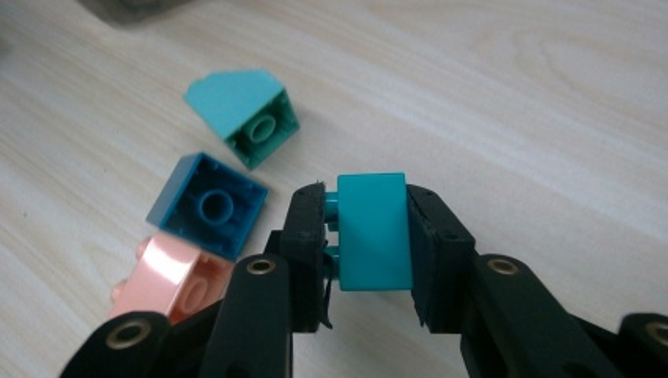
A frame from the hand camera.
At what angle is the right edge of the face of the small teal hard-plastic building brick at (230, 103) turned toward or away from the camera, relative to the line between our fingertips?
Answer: 6 degrees toward the camera
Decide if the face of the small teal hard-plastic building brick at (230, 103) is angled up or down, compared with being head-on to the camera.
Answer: Up
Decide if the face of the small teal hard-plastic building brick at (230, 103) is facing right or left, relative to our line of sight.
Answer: Left
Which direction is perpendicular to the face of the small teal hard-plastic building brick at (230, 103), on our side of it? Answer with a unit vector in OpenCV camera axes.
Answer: x=-0.09, y=-0.33, z=-0.94
